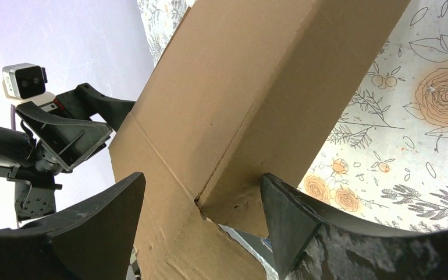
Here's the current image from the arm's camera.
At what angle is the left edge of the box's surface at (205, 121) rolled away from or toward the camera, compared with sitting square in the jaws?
48 degrees away from the camera.

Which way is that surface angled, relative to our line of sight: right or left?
Left.

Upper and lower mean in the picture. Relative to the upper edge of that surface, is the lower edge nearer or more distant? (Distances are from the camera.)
Nearer.

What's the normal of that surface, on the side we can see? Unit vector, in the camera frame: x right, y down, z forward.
[-0.71, -0.40, -0.58]

